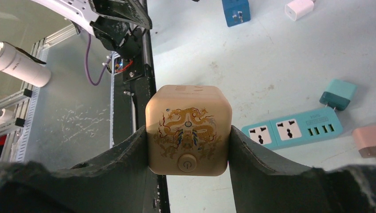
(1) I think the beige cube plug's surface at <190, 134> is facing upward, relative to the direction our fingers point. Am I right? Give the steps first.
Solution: Normal (right, down, forward): x=-0.03, y=0.24, z=-0.97
Fingers: x=0.00, y=-0.77, z=0.64
Result: yes
